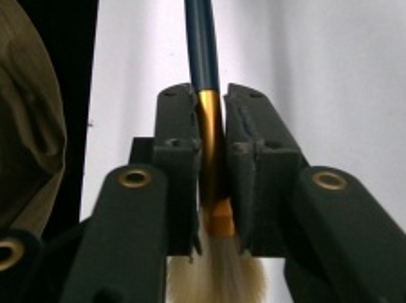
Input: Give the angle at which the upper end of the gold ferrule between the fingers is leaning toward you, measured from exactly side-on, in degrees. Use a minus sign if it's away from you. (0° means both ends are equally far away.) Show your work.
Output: Ends: upper (209, 90); lower (217, 237)
Axis, lower to upper (right, down, forward): [-0.04, -0.99, 0.13]
Result: -6
